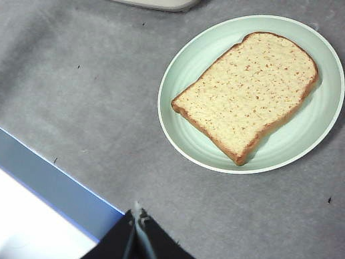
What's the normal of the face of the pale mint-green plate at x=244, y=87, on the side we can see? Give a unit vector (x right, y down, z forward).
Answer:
x=-0.26, y=-0.39, z=-0.88
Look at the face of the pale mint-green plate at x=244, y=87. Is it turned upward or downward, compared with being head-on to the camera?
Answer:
Up.
